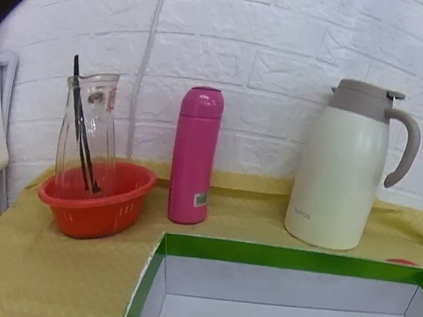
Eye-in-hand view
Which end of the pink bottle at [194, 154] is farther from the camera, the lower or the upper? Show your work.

Ends: lower [187, 223]; upper [207, 87]
Axis, upper to lower (right, down, forward): x=-0.12, y=0.98, z=0.18
Result: lower

